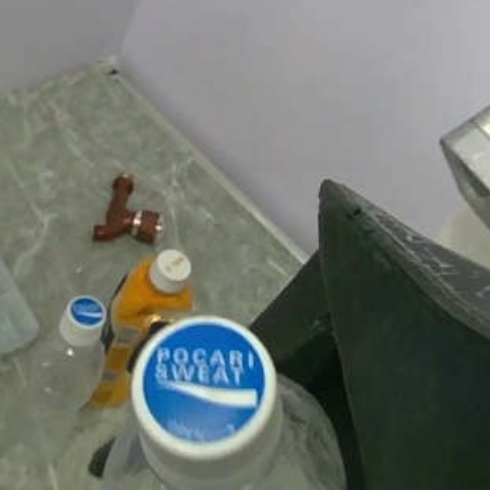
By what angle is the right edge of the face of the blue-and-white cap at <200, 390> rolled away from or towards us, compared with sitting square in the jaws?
7° towards.
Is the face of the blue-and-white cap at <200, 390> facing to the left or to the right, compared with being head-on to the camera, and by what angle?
5° left.
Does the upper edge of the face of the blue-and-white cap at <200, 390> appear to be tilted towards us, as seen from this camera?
No.
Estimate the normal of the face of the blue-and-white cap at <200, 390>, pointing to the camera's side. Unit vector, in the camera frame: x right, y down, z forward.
(-0.03, -0.45, -0.89)
